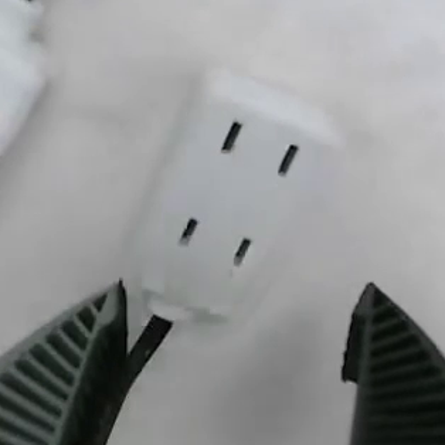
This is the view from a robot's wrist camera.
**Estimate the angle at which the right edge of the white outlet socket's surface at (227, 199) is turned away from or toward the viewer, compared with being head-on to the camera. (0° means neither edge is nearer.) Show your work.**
Normal (right, down, forward): (0.10, 0.53, -0.84)
Result: Away by 7 degrees.

